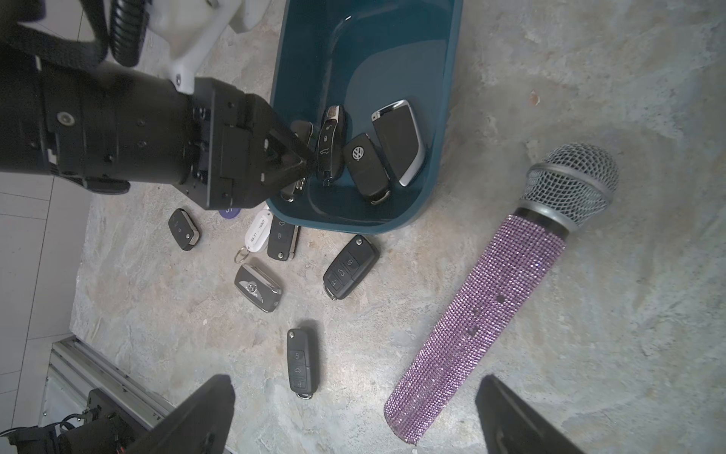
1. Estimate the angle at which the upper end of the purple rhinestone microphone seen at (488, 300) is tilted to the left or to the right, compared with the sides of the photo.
To the right by 35 deg
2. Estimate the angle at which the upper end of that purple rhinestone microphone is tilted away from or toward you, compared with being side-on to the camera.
Toward me by 10 deg
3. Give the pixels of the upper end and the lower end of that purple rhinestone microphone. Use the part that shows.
(596, 146) and (394, 434)
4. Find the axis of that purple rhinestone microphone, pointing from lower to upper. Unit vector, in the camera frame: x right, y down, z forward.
[0.50, -0.85, -0.16]
